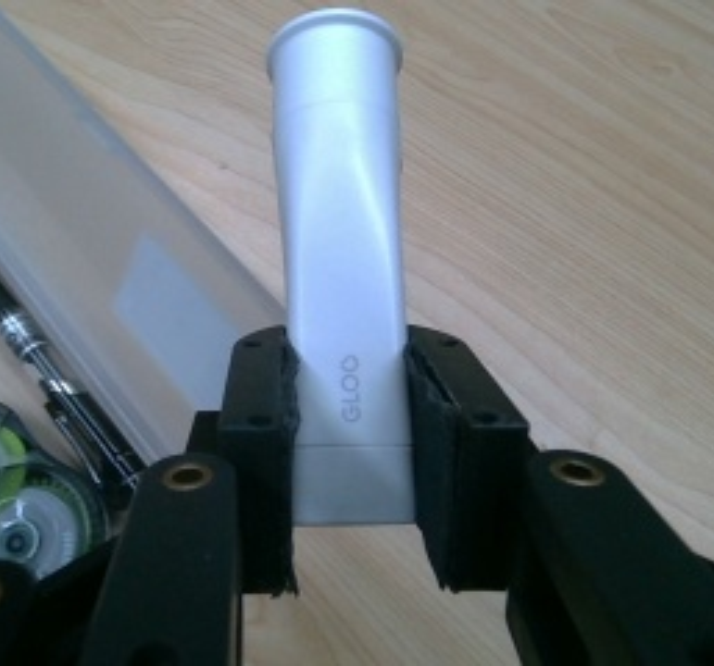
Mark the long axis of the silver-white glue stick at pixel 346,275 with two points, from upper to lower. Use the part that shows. 329,9 and 361,523
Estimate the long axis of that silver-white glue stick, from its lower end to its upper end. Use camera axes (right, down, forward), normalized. (-0.06, -0.98, 0.18)
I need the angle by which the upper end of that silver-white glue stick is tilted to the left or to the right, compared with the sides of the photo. 4° left
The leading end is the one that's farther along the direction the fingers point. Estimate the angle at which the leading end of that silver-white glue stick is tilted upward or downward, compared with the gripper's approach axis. 62° up
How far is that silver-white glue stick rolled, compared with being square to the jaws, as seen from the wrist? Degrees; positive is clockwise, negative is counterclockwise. -3
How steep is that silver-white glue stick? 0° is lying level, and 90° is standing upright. 13°
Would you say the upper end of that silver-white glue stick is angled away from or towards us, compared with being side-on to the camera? Away
